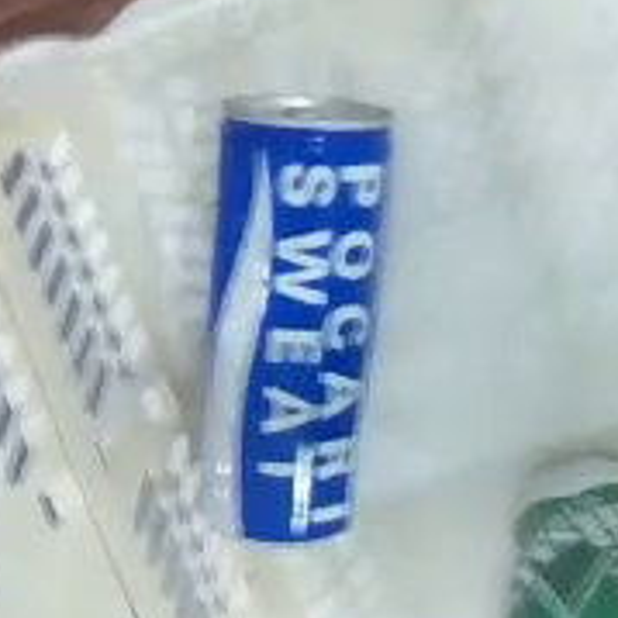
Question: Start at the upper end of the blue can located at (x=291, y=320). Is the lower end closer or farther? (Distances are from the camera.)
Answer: farther

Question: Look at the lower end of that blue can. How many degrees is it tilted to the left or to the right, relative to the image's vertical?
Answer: 5° to the left

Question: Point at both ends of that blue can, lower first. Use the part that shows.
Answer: (x=271, y=541) and (x=312, y=98)

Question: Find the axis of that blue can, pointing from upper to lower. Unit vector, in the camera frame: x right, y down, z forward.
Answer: (-0.09, 0.96, 0.26)

